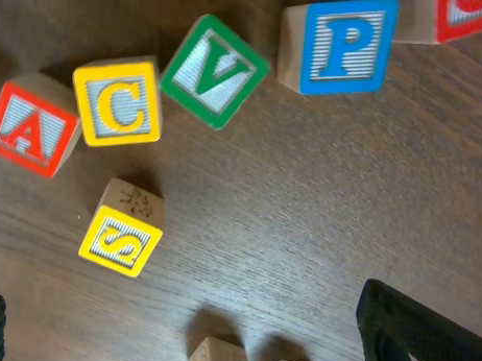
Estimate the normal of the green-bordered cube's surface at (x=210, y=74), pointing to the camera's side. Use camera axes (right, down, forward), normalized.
[0.18, 0.40, -0.90]

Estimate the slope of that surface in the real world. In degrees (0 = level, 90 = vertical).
1°

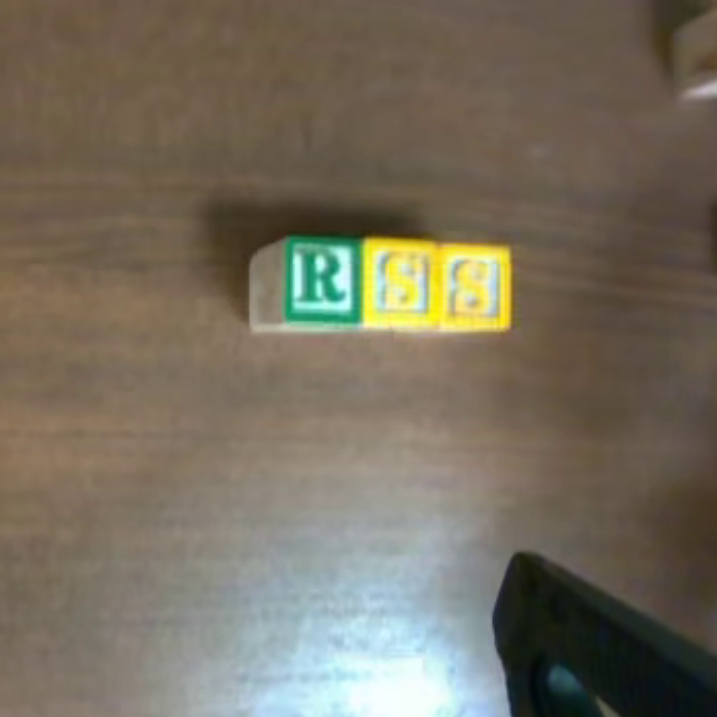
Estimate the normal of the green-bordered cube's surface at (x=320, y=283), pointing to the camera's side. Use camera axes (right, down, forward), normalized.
[0.52, -0.04, -0.86]

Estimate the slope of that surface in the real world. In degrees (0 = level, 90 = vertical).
0°

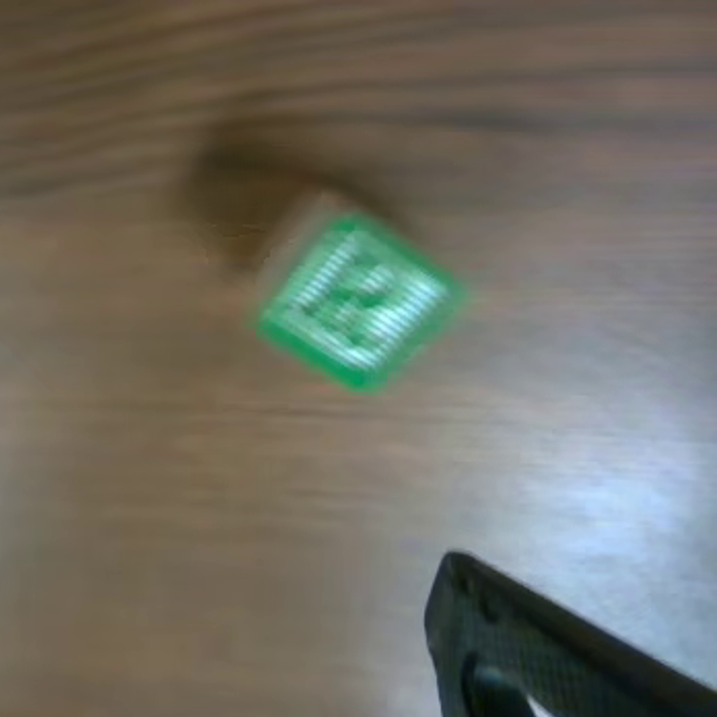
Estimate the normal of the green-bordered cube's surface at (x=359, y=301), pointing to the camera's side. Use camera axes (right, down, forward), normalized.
[0.13, 0.41, -0.90]

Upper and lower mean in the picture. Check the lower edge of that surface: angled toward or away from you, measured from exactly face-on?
away

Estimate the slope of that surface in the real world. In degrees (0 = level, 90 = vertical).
1°

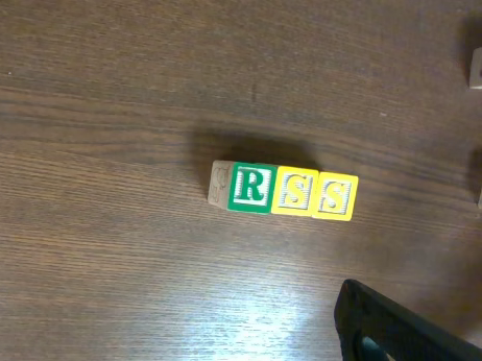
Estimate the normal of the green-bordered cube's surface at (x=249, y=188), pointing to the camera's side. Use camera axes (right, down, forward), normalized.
[0.45, 0.10, -0.89]

